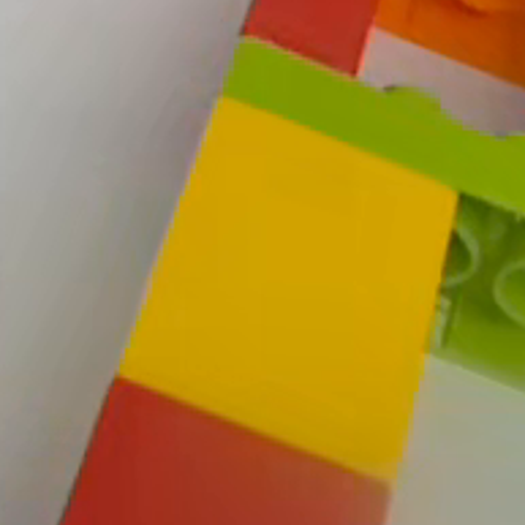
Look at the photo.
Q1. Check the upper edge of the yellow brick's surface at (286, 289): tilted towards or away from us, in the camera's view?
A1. Away from us

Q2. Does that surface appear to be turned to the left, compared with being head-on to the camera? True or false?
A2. False

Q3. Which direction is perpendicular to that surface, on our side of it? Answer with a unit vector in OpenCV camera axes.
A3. x=0.24, y=-0.54, z=-0.81

